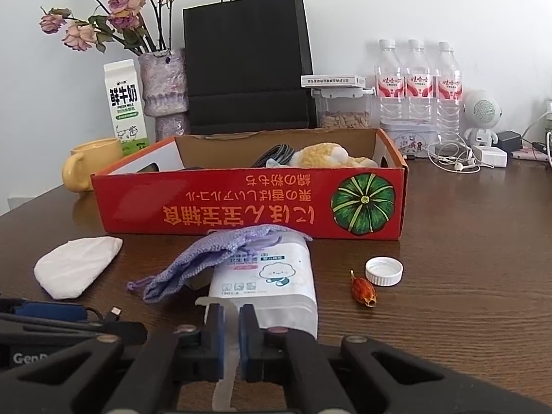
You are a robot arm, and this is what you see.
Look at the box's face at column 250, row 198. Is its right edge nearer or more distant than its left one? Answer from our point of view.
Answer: Nearer.
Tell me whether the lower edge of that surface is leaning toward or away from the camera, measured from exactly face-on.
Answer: Away.
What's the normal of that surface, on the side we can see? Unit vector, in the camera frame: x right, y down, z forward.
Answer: x=-0.16, y=0.41, z=-0.90
